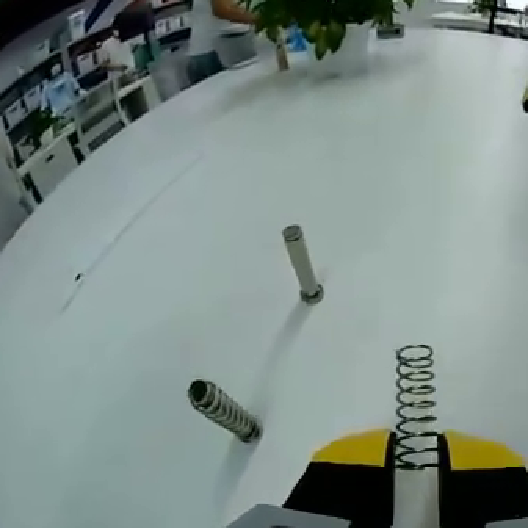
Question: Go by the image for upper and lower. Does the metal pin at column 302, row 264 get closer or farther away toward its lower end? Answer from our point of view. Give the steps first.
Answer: Ends: lower column 315, row 303; upper column 290, row 225
Axis, upper to lower (right, down, forward): (0.31, 0.69, 0.65)
Result: Farther away

